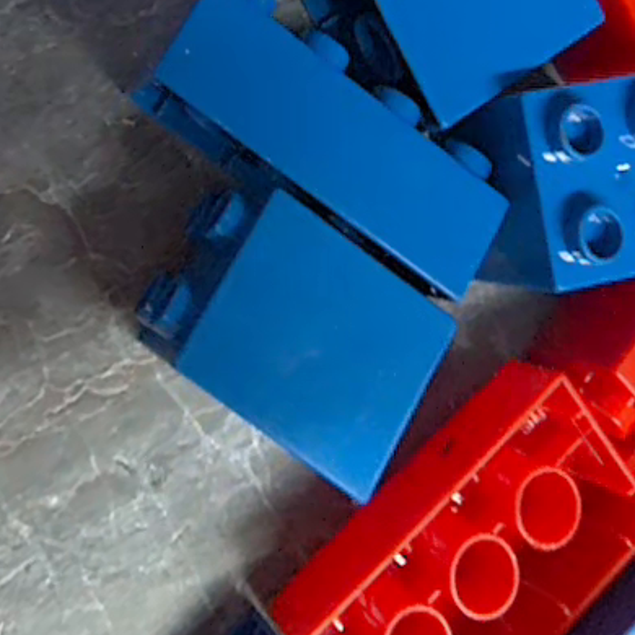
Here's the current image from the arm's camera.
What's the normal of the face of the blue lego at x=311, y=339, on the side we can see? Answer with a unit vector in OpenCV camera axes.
[0.33, 0.10, -0.94]
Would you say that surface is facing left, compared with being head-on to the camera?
No.
